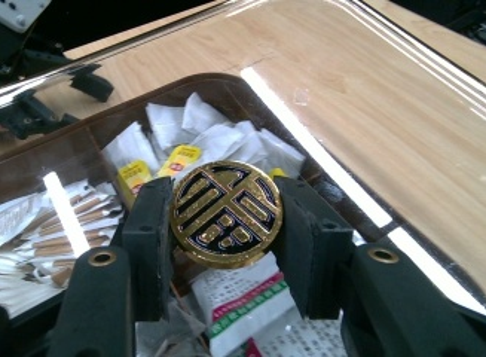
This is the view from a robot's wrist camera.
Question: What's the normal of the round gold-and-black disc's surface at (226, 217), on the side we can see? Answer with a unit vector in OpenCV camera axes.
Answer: x=0.01, y=-0.48, z=-0.87

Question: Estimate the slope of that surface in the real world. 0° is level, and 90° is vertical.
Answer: 7°

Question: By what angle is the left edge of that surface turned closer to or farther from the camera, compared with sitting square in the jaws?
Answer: 7° farther

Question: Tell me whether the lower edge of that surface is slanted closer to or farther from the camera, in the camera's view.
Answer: Closer

